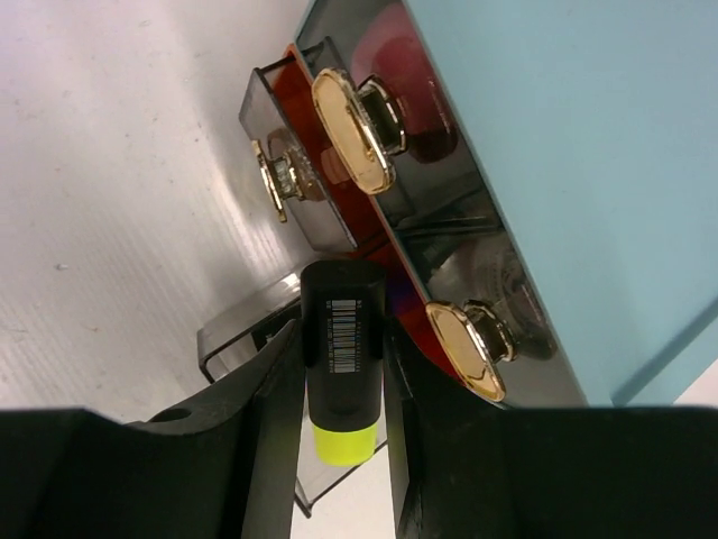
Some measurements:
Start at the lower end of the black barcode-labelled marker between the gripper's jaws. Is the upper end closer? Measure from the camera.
yes

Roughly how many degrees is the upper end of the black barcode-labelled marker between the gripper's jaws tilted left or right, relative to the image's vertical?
left by 1°

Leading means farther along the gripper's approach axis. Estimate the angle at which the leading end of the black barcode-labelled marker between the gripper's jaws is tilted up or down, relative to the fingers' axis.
up by 69°

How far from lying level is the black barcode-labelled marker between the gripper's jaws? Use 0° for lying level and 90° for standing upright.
25°

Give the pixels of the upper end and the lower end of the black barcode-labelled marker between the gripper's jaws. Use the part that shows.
(343, 300) and (344, 373)

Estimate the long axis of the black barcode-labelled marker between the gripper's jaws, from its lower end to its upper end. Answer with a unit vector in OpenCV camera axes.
(0.00, -0.88, -0.48)

